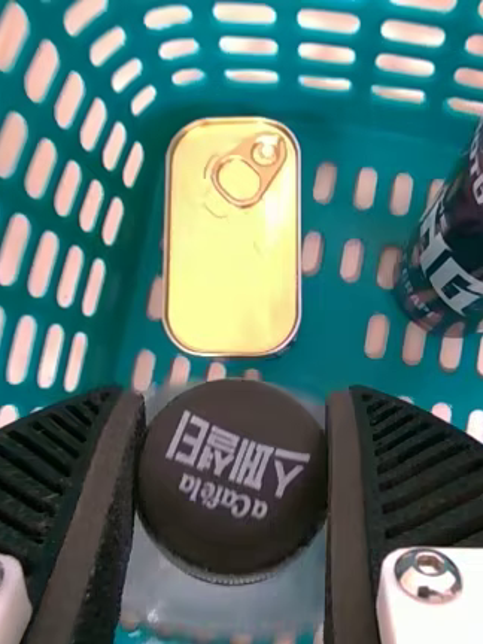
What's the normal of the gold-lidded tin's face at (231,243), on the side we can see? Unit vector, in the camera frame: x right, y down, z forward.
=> x=-0.10, y=-0.17, z=-0.98
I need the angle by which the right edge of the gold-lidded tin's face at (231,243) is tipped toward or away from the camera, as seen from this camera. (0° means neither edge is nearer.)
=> toward the camera by 7 degrees
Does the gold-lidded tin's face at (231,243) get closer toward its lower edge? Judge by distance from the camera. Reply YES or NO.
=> YES
